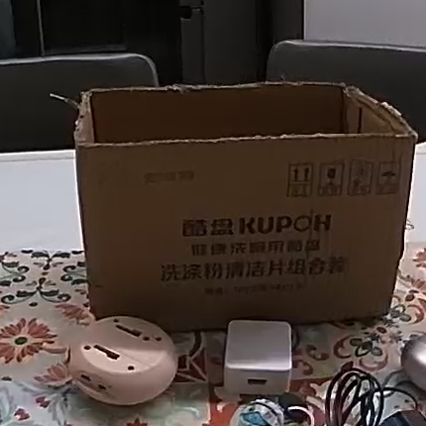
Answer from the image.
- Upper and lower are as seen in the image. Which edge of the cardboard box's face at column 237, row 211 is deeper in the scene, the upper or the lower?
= Lower.
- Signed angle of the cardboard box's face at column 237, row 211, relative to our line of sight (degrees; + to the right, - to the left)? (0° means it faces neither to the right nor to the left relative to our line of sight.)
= 11
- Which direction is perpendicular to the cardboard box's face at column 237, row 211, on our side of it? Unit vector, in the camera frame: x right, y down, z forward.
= x=0.13, y=0.44, z=-0.89
